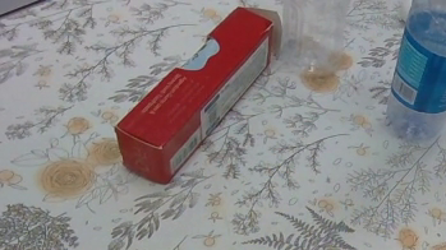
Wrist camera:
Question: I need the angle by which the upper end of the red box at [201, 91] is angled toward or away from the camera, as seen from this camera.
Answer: 36 deg away

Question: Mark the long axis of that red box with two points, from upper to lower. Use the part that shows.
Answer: [273, 11] and [131, 170]

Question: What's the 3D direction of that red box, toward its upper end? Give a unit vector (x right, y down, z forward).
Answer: (0.53, -0.64, 0.55)

